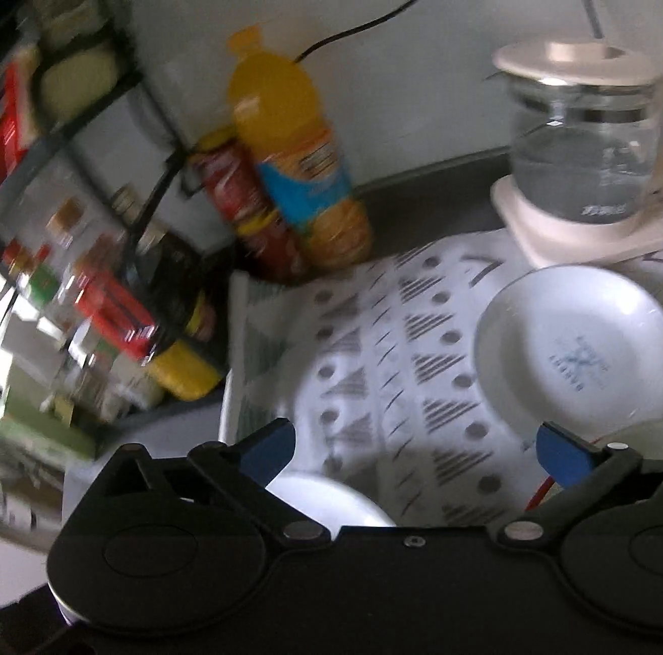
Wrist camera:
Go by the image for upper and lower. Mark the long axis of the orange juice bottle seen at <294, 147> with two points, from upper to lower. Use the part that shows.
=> <241, 30> and <351, 266>
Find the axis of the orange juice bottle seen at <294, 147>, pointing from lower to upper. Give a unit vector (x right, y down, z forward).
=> x=-0.40, y=-0.62, z=-0.67
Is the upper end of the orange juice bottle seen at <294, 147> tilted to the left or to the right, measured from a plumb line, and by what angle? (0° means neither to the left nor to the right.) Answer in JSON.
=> {"direction": "right", "degrees": 1}
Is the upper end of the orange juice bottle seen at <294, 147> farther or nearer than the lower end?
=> Nearer
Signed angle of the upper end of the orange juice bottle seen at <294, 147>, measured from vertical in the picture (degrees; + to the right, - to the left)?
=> -25
